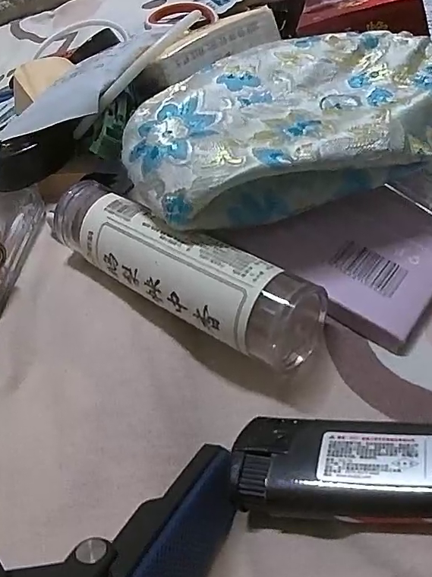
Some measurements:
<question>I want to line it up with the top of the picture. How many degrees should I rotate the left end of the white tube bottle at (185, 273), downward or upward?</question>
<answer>turn it down by 30 deg</answer>
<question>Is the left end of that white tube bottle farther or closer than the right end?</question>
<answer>farther</answer>
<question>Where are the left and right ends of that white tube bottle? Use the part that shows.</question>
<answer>(59, 197) and (316, 346)</answer>
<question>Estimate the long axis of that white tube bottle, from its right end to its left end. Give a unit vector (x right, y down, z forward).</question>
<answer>(-0.74, -0.40, 0.54)</answer>
